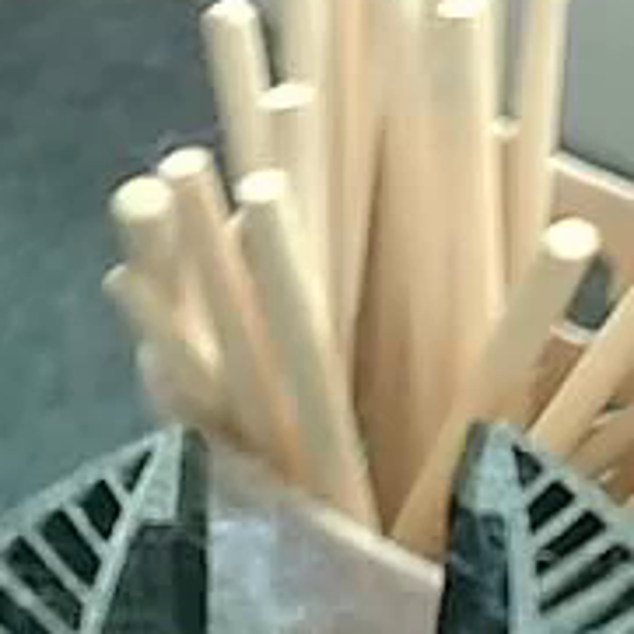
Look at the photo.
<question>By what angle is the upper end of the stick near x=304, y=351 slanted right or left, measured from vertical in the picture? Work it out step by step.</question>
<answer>Ends: upper x=254, y=174; lower x=356, y=532
Result: 16 deg left</answer>
